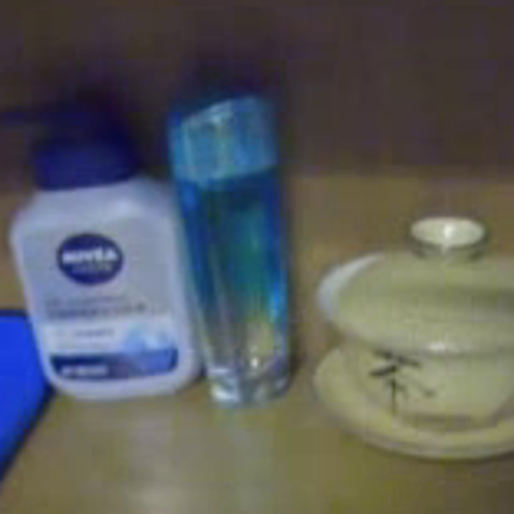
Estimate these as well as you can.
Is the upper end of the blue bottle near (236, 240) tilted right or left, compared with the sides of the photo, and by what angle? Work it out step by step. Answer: Ends: upper (219, 80); lower (253, 404)
Result: 6° left.
